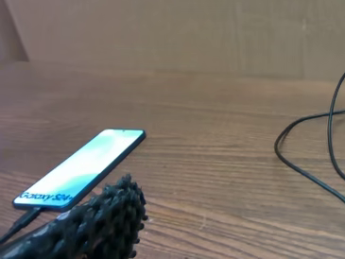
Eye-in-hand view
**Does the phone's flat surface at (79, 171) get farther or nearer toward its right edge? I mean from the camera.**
nearer

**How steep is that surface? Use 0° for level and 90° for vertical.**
1 degree

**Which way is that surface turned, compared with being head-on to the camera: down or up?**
up

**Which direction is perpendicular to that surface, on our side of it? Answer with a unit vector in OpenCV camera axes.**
x=-0.24, y=-0.85, z=-0.47

